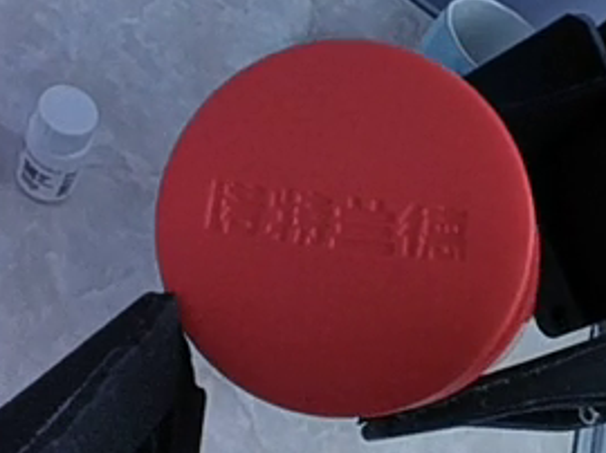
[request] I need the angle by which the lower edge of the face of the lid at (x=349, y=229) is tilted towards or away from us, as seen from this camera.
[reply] towards by 7°
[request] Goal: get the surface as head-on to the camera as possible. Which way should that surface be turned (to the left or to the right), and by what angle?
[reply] turn it right by 14°
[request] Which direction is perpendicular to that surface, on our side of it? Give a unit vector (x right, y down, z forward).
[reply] x=-0.29, y=-0.12, z=-0.95
